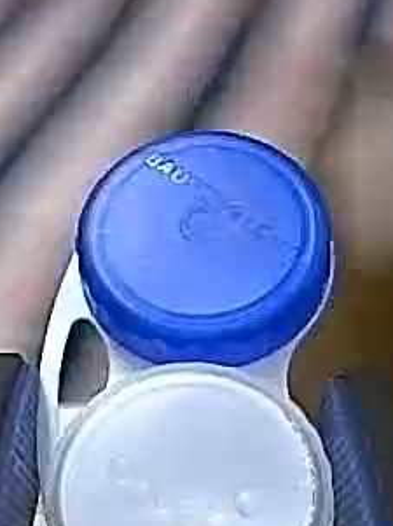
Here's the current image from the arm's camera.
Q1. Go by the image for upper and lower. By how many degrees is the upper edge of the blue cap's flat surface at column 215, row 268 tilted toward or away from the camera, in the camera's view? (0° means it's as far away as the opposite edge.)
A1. away from the camera by 28 deg

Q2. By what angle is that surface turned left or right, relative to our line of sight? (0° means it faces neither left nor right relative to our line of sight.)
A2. right by 3 deg

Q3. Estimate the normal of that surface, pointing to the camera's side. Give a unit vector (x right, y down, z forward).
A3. (0.04, -0.48, -0.88)

